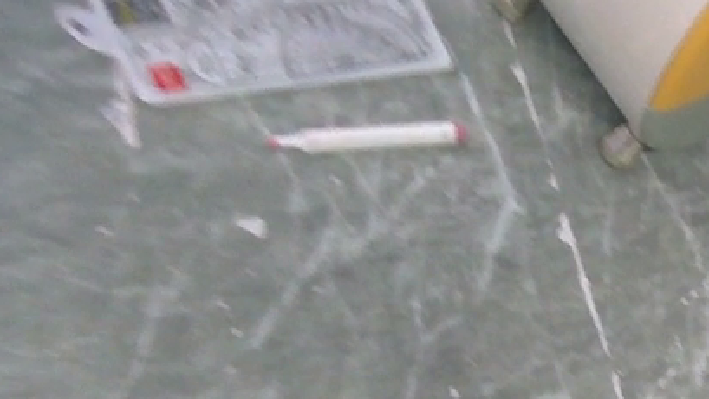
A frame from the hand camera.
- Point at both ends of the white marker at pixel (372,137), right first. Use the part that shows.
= (467,132) and (269,143)
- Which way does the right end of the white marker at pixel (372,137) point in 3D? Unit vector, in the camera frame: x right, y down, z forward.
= x=0.97, y=-0.16, z=0.20
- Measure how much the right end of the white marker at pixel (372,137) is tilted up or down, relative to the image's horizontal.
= up by 3°
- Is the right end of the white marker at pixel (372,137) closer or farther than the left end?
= farther
